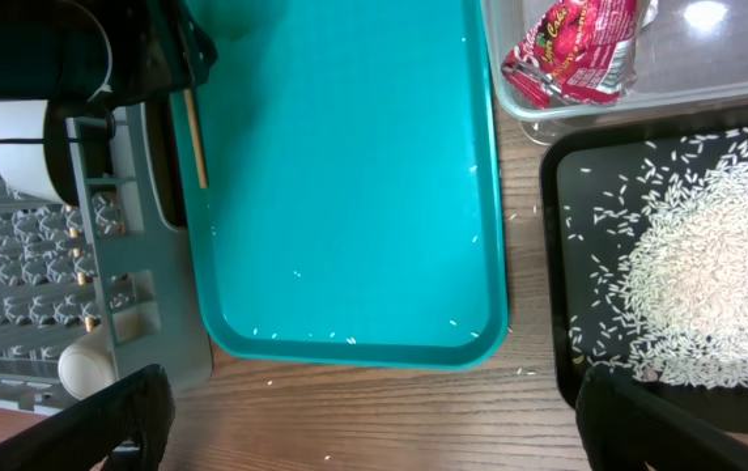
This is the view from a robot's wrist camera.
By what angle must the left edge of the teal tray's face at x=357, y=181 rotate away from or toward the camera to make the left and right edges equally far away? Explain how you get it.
Normal (right, down, forward): (-0.39, 0.12, -0.91)
Result: turn it 25 degrees toward the camera
